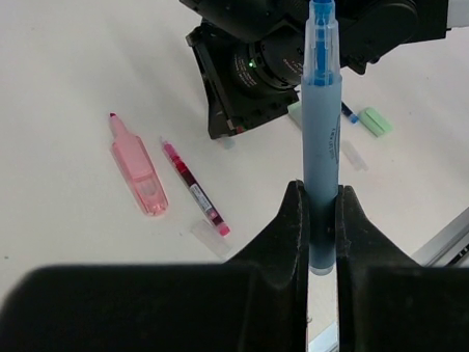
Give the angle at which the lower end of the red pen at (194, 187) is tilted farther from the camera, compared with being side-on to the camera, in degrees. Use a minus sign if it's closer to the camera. -19
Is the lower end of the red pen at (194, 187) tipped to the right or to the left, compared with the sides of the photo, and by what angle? 34° right
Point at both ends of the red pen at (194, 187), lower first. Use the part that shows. (226, 235) and (161, 139)
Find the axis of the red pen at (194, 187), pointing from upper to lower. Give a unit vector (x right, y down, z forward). (0.55, 0.78, -0.30)
